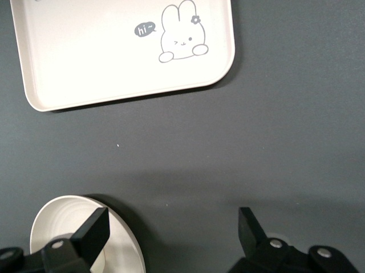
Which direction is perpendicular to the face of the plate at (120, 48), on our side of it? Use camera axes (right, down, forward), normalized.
[-0.33, 0.10, -0.94]
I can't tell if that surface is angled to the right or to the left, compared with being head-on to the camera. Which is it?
Left.
